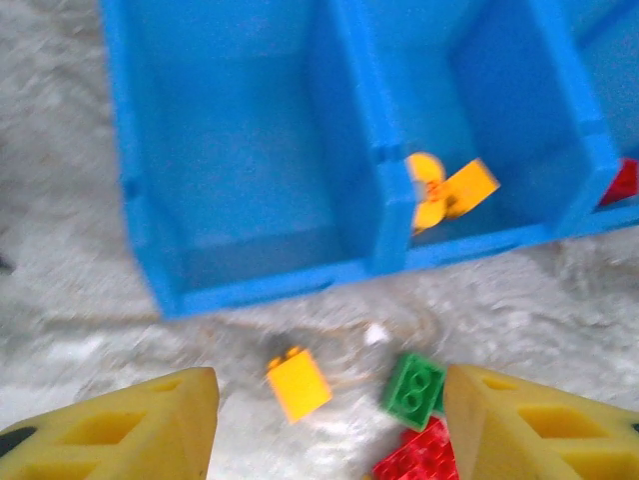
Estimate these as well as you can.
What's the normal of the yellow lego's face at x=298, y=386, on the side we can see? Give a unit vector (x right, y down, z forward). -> x=0.13, y=-0.24, z=-0.96
